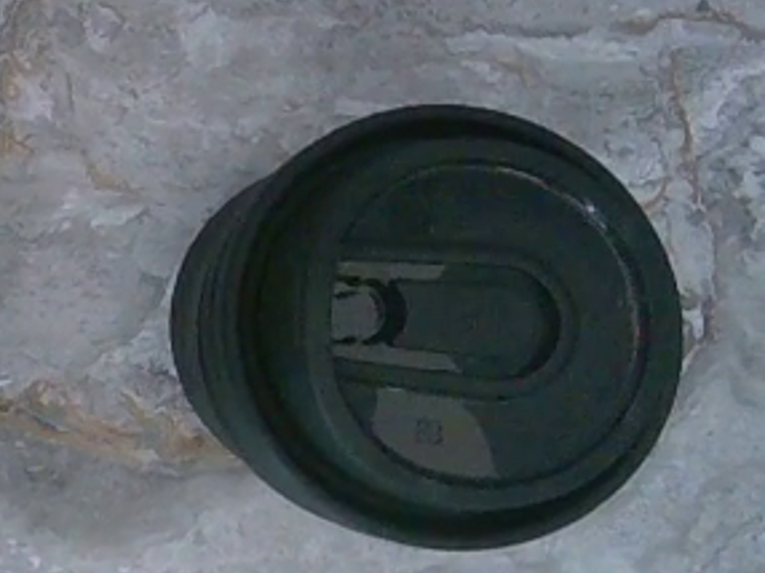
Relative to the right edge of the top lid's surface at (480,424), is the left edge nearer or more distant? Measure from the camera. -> nearer
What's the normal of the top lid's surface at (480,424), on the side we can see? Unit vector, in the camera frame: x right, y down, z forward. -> x=0.35, y=-0.04, z=-0.94
